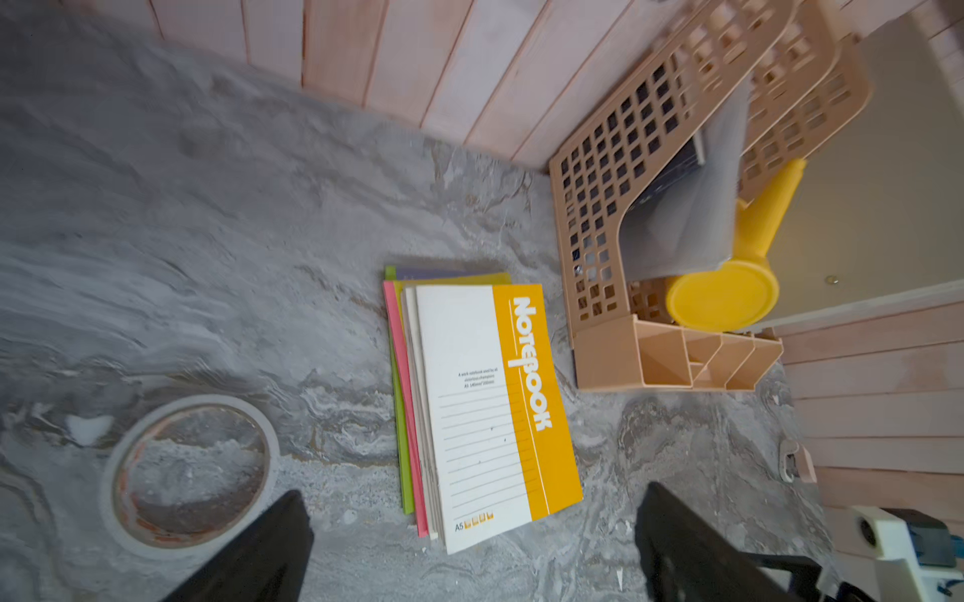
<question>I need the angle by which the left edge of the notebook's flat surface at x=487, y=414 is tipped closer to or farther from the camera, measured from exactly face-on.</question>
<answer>Closer by 28°.</answer>
